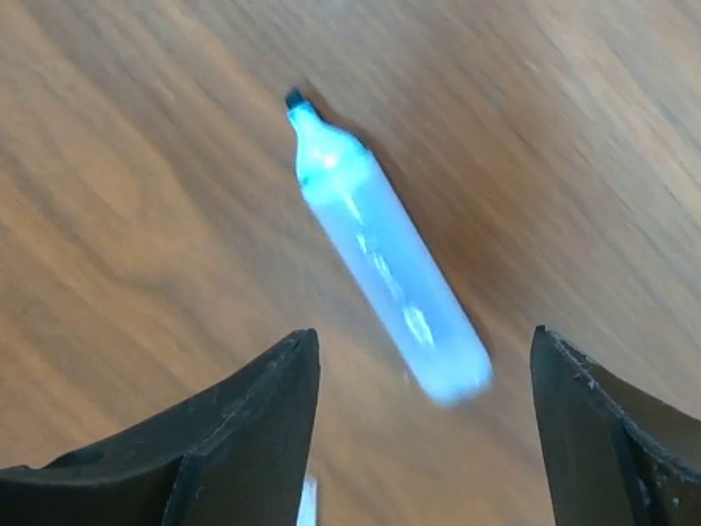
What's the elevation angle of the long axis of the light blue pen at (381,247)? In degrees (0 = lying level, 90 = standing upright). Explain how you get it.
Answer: Ends: upper (290,90); lower (469,400)
Axis, lower to upper (right, down, forward): (-0.50, -0.84, -0.19)
Up: (-0.22, 0.34, -0.91)
Result: 0 degrees
